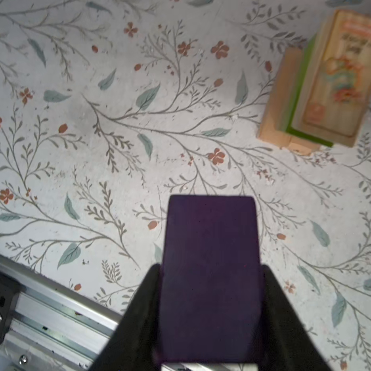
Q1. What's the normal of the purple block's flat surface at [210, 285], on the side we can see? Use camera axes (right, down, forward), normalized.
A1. (-0.08, -0.35, -0.93)

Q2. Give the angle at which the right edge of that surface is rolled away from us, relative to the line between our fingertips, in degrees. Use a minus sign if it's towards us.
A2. 0

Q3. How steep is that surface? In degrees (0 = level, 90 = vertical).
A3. 34°

